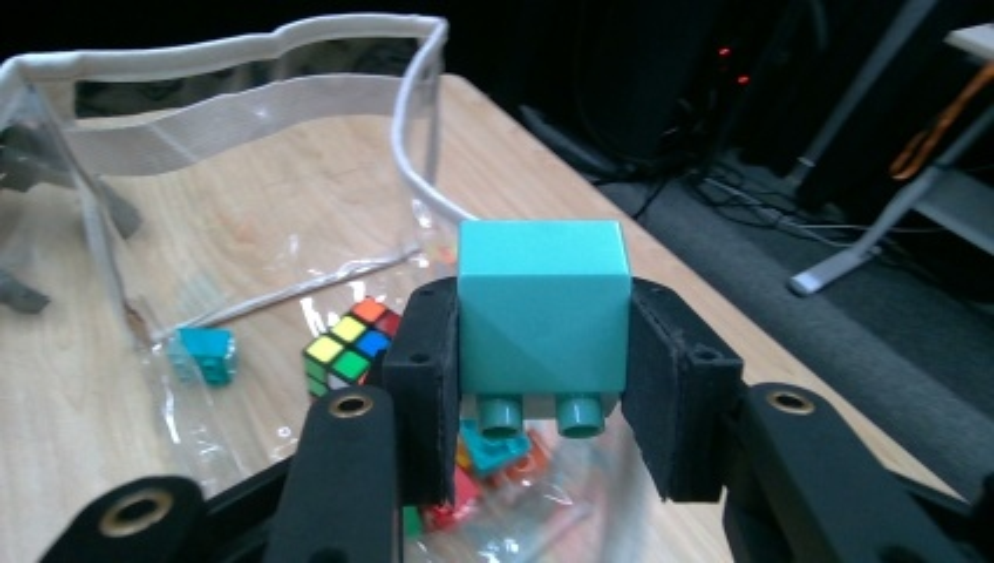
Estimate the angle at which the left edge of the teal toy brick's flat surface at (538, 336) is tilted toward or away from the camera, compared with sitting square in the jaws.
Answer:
0°
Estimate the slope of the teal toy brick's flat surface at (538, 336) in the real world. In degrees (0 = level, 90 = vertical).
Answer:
49°
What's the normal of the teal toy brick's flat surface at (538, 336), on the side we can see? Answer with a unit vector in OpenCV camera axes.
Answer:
(0.00, 0.06, -1.00)
